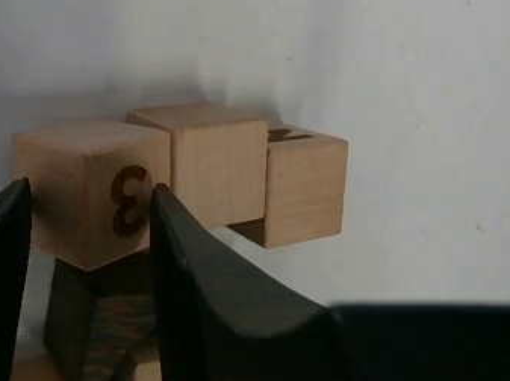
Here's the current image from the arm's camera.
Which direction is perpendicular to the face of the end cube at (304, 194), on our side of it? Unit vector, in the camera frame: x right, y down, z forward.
x=0.61, y=0.28, z=-0.74

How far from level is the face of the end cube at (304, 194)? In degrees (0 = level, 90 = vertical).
1°

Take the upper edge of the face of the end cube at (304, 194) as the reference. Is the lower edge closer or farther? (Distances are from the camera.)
farther

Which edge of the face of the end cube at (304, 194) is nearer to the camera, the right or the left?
left

